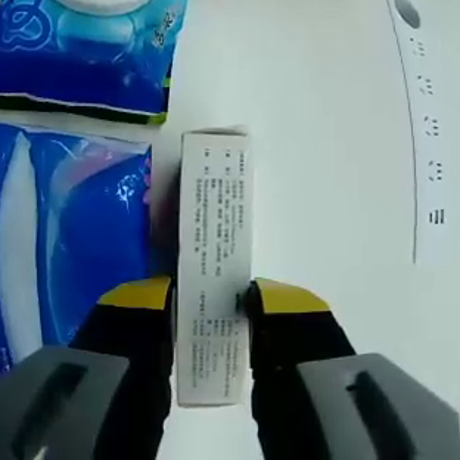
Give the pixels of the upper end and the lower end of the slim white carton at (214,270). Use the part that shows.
(221,129) and (206,407)

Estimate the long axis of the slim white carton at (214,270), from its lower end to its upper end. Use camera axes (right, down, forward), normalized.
(0.04, -0.99, 0.14)

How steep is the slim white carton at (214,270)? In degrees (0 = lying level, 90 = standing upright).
12 deg

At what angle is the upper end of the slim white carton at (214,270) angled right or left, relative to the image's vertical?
Right by 3 deg

